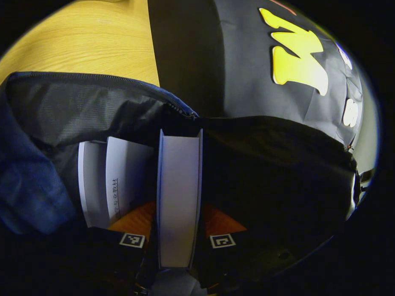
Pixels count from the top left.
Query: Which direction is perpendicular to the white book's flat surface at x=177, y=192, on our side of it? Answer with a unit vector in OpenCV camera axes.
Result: (0.07, -0.17, -0.98)
